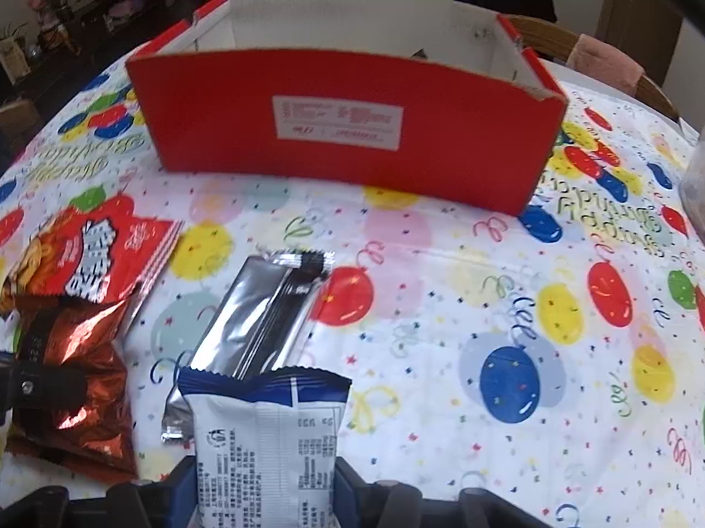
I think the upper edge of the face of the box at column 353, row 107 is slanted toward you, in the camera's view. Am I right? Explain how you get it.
Normal (right, down, forward): (-0.15, 0.80, -0.59)
Result: Yes
